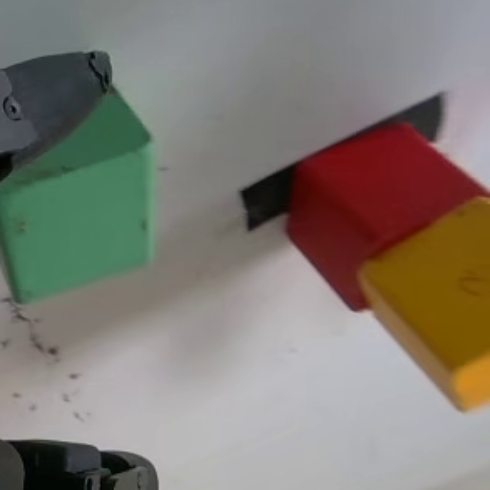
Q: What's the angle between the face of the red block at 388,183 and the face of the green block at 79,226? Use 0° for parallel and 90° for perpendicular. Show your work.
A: Normal (right, down, forward): (-0.01, -0.65, -0.76)
Other normal: (0.50, 0.66, -0.57)
Result: 90 deg.
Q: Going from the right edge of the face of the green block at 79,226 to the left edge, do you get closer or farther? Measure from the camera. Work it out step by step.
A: Normal (right, down, forward): (0.50, 0.66, -0.57)
Result: Closer.
